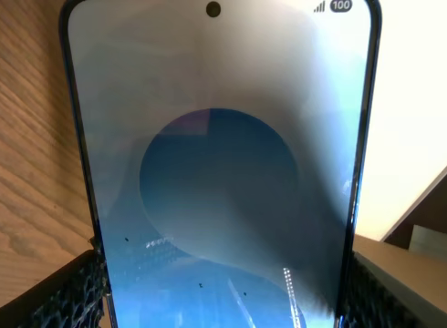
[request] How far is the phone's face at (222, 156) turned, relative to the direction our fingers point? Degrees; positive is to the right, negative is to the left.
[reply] -1
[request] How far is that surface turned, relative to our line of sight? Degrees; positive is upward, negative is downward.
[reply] -16
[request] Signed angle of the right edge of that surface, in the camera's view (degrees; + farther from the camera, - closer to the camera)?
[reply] -2
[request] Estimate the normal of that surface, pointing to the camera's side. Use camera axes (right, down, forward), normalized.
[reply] (-0.03, 0.30, -0.95)
